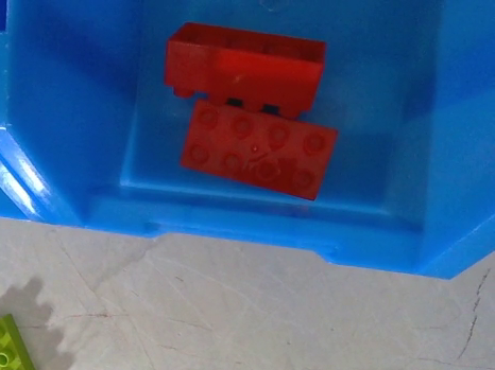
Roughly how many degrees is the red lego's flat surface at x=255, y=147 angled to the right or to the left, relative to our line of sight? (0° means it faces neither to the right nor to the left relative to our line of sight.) 1 degree to the left
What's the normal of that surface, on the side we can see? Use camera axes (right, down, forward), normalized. x=-0.03, y=0.02, z=-1.00
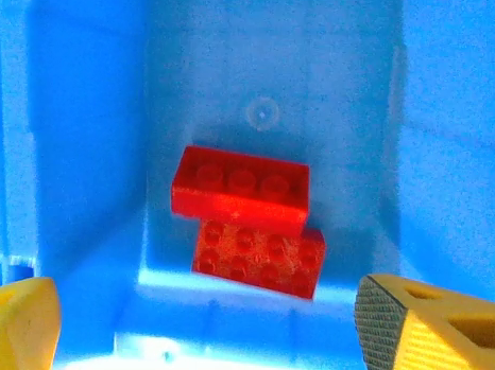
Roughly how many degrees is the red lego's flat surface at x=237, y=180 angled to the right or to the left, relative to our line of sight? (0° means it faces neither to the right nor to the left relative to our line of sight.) 11 degrees to the right
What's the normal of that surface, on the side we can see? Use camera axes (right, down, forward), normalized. x=0.16, y=-0.70, z=-0.70
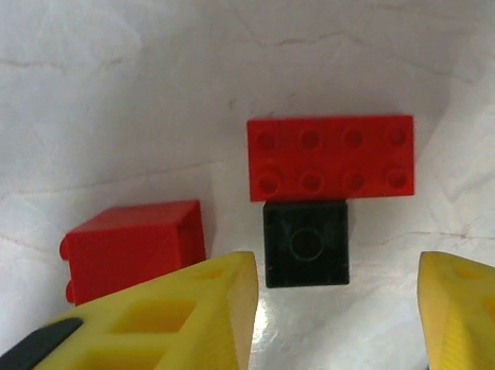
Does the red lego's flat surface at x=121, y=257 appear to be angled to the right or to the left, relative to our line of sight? to the left
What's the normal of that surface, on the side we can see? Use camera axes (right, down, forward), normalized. x=-0.14, y=0.23, z=-0.96
